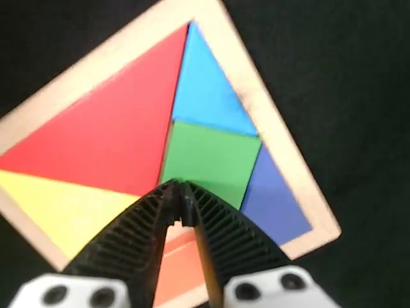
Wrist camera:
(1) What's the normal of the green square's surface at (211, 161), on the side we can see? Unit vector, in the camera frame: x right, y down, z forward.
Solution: x=0.00, y=0.41, z=-0.91
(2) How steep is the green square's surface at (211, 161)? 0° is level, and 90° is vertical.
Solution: 2°
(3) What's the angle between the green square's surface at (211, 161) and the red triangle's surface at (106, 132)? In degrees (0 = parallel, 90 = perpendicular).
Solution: 3°
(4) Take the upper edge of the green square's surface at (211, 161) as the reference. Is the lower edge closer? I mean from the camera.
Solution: no
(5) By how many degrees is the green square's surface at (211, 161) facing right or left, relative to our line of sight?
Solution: 1° right
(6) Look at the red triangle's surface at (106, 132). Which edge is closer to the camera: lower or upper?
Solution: upper
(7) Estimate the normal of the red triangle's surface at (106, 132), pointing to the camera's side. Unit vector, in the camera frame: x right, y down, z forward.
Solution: x=0.04, y=0.39, z=-0.92
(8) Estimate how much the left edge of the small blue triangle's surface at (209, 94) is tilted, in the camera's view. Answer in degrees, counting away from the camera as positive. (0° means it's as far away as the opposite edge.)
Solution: -2
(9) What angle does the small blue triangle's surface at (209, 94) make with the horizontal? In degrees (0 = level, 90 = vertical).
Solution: 2°
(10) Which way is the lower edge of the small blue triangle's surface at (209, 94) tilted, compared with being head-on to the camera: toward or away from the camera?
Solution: away
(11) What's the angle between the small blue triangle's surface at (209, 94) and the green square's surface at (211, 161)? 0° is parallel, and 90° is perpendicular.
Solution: 1°
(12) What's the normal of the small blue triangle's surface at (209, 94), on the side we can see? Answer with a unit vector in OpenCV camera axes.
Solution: x=0.02, y=0.42, z=-0.91
